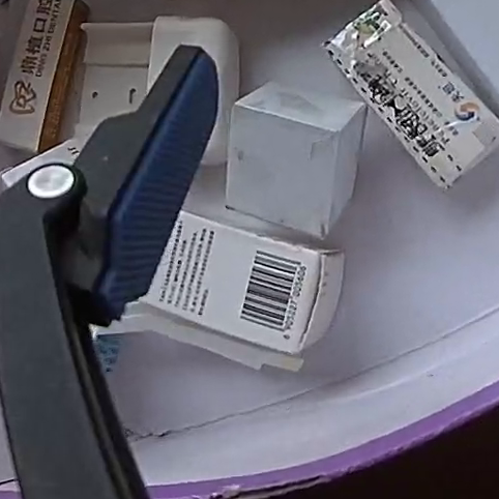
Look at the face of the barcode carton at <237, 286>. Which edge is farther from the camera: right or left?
Left.
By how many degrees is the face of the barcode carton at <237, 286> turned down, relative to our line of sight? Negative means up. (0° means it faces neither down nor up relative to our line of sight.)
4
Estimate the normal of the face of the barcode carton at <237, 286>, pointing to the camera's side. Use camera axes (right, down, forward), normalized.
(-0.34, 0.00, -0.94)
